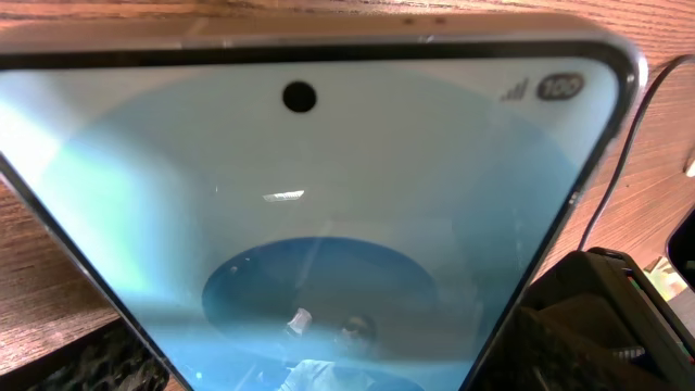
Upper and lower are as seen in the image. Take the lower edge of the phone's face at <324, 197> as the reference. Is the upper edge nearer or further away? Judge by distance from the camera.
Nearer
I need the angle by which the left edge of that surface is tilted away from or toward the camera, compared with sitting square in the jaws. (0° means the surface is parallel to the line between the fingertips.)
Toward by 1°
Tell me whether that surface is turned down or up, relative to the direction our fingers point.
Down
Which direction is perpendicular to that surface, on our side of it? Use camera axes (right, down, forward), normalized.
[0.02, 0.61, -0.79]
